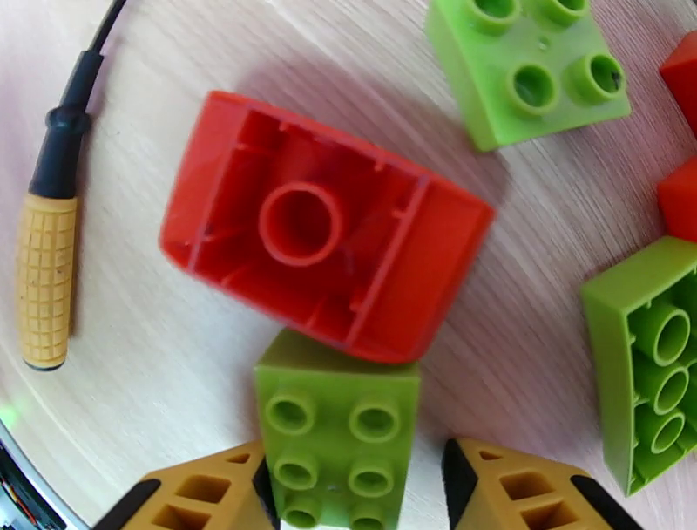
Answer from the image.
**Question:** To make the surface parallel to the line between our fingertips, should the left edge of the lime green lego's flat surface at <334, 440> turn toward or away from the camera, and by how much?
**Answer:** Turn it toward the camera by 5°.

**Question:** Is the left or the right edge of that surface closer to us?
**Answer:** The right edge.

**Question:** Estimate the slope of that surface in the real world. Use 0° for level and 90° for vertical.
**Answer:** 3°.

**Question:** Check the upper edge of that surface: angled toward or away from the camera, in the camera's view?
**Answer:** Toward the camera.

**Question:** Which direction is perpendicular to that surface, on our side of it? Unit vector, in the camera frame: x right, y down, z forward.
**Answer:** x=-0.11, y=0.15, z=-0.98

